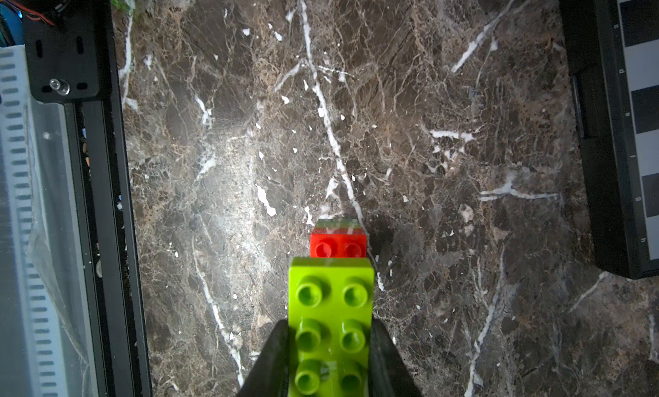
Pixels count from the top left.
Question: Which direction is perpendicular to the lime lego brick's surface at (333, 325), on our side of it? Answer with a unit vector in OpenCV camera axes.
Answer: (0.02, 0.04, -1.00)

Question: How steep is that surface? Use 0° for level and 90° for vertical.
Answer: 4°.

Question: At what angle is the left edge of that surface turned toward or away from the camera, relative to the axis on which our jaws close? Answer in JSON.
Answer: {"direction": "toward", "degrees": 1}

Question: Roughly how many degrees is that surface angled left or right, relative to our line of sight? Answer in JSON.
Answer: {"direction": "right", "degrees": 2}

